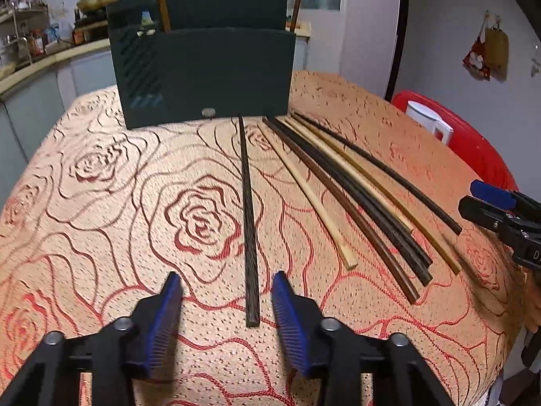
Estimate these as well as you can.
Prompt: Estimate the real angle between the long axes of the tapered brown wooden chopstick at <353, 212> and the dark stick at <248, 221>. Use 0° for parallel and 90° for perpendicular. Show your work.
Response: Ends: upper <278, 131>; lower <416, 301>
Axis, lower to upper (right, down, forward): x=-0.42, y=-0.66, z=0.63
Other ends: upper <241, 116>; lower <253, 327>
Other axis, lower to upper: x=-0.11, y=-0.68, z=0.73
Result: 19 deg.

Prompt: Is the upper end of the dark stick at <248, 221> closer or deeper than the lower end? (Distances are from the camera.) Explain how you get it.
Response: Ends: upper <241, 116>; lower <253, 327>
Axis, lower to upper (right, down, forward): x=-0.11, y=-0.68, z=0.73
Result: Deeper.

